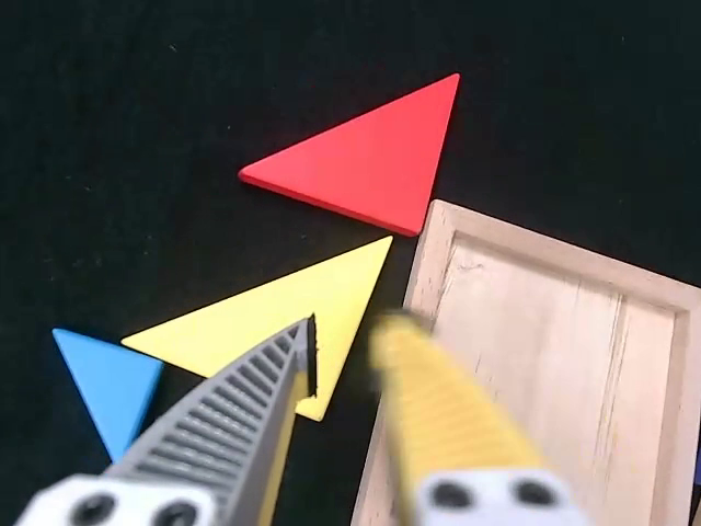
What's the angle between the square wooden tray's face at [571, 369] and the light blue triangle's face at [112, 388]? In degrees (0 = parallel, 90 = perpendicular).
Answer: 2 deg.
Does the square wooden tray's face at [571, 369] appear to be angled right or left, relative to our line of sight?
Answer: Right.
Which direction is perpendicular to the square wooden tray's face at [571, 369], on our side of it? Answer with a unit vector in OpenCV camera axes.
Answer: (0.19, -0.16, -0.97)
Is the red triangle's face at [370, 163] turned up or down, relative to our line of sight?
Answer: Up.
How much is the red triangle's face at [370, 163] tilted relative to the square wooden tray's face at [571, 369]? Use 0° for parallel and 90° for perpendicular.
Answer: 1 deg.
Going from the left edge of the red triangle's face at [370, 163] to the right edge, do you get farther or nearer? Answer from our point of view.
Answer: Farther.
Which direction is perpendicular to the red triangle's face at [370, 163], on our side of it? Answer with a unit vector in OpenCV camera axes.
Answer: (0.19, -0.14, -0.97)
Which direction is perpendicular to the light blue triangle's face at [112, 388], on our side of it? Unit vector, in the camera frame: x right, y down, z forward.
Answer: (0.17, -0.12, -0.98)
